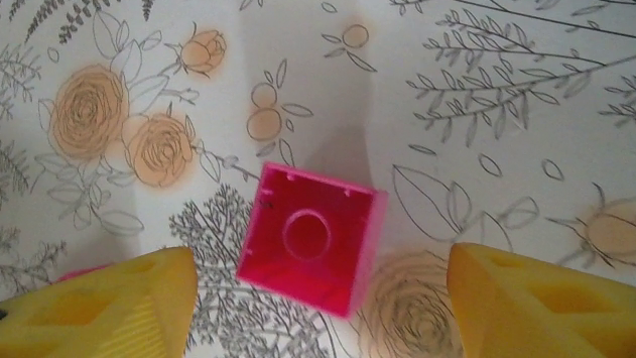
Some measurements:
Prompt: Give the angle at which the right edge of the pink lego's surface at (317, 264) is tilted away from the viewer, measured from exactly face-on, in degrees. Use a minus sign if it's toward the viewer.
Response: -22

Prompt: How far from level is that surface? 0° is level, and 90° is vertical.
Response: 6 degrees

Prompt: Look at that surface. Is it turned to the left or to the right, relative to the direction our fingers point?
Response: left

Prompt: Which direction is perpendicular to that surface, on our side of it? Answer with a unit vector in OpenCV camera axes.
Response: (-0.37, -0.10, -0.92)

